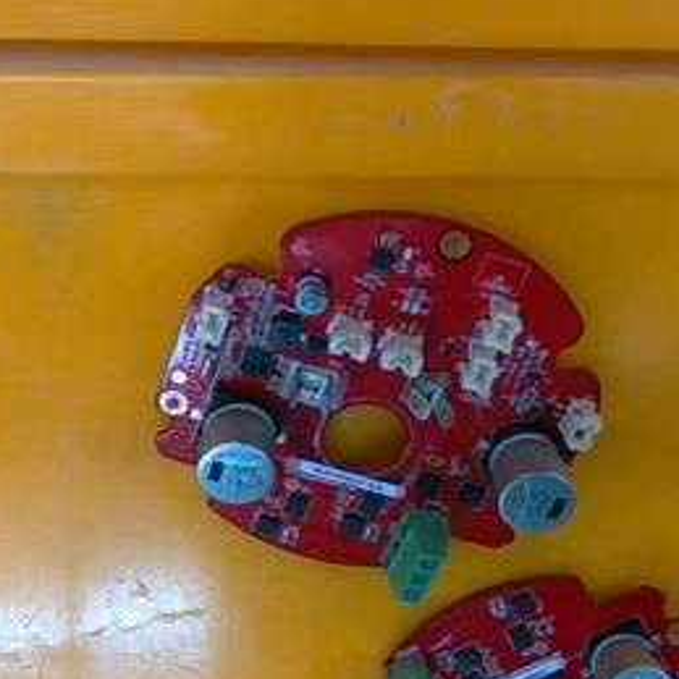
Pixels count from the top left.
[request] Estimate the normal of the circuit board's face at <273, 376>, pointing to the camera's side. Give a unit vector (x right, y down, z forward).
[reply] (0.04, 0.52, -0.85)
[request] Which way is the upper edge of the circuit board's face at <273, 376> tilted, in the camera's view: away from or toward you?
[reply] Toward
